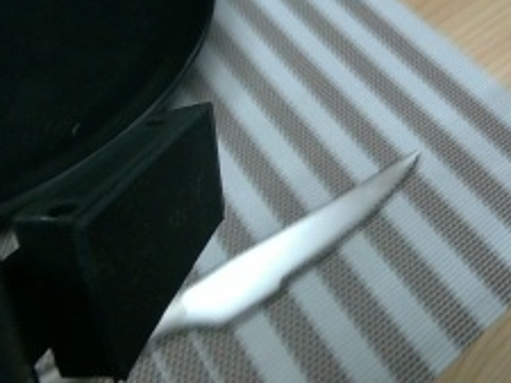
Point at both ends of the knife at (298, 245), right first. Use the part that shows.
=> (421, 162) and (152, 343)
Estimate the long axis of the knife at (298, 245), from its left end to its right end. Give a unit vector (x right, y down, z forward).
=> [0.85, -0.52, 0.05]
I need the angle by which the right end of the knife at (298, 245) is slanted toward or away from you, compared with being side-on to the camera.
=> Away by 4 degrees.
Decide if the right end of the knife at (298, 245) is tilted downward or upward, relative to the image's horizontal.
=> Up.
